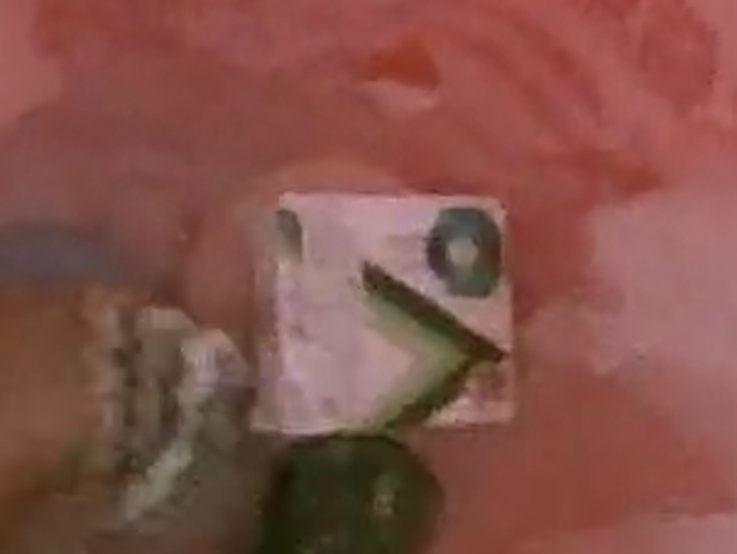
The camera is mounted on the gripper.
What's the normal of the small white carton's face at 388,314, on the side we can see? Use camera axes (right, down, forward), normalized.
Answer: x=0.29, y=-0.04, z=-0.96
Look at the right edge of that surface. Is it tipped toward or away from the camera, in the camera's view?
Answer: Away
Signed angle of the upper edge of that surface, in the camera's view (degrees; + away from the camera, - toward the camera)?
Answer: 1
